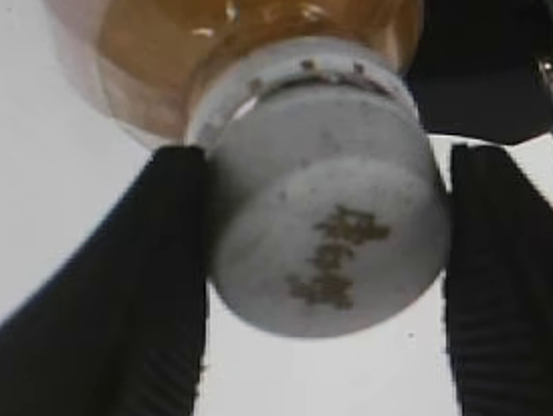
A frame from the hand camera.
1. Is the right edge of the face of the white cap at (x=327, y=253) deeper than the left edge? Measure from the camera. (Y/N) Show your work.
Normal (right, down, forward): (0.10, 0.54, -0.83)
Result: Y
